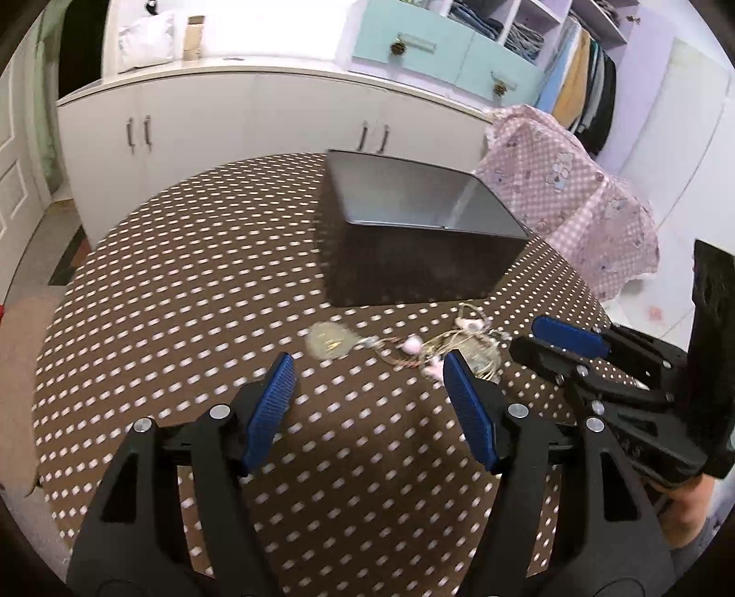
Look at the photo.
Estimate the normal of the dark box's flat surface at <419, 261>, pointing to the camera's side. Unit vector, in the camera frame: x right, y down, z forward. [0.24, 0.78, -0.57]
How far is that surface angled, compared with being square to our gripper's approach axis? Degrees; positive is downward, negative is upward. 35
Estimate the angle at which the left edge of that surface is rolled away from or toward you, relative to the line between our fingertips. 14° toward
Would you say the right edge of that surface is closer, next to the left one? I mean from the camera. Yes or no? No
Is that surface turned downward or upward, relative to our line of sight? Down
